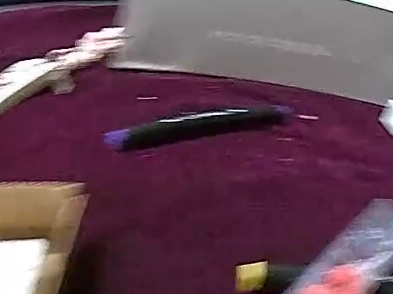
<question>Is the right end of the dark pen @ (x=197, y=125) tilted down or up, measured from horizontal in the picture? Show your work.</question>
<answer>Ends: right (x=292, y=113); left (x=105, y=145)
Result: up</answer>
